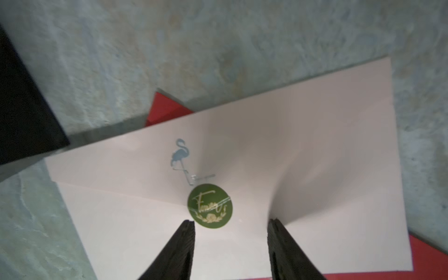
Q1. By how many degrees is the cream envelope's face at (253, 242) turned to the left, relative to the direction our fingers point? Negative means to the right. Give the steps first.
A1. Normal (right, down, forward): x=-0.16, y=0.27, z=-0.95
Fingers: x=0.03, y=-0.45, z=0.89
Result: 7

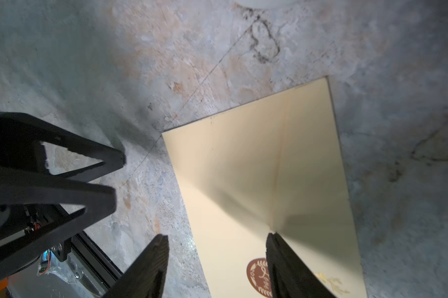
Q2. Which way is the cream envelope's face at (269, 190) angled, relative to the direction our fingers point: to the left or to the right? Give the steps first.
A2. Normal (right, down, forward): x=-0.33, y=0.25, z=-0.91
Fingers: x=-0.04, y=-0.45, z=0.89
Result: Left.

